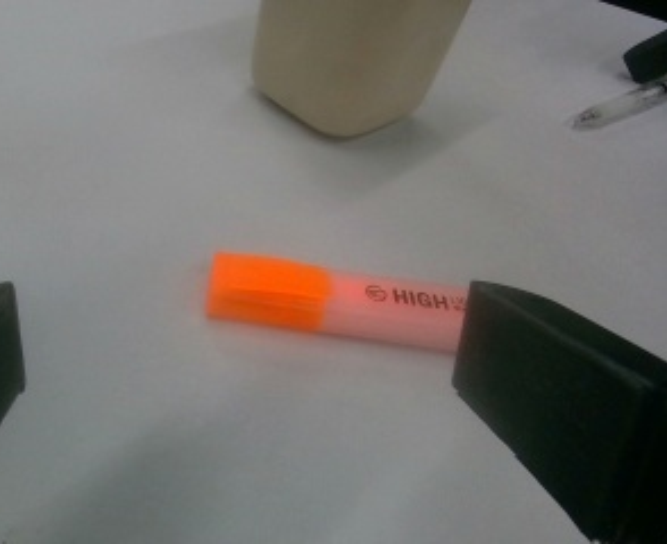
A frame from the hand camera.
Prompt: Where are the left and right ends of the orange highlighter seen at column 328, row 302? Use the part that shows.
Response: column 210, row 282 and column 463, row 324

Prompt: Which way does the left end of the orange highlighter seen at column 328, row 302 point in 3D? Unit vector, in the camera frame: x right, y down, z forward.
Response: x=-0.95, y=-0.16, z=-0.26

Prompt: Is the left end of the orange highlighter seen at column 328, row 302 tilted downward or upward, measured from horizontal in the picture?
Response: Up

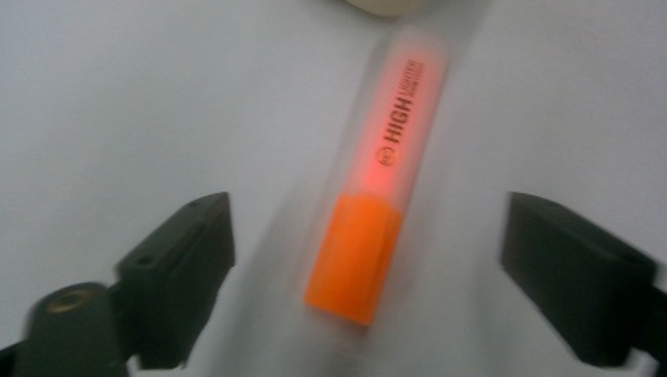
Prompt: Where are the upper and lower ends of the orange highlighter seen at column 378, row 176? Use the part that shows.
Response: column 422, row 31 and column 336, row 314

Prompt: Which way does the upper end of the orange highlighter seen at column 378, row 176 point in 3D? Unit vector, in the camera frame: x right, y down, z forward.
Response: x=0.31, y=-0.91, z=0.28

